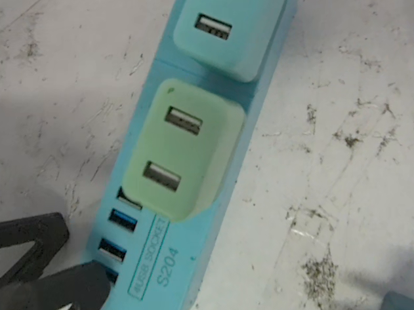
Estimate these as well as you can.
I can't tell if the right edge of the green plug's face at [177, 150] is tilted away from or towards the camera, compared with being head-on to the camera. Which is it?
towards the camera
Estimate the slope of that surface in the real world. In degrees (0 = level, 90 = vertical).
1 deg
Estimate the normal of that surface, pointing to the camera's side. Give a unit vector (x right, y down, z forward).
x=-0.23, y=0.07, z=-0.97
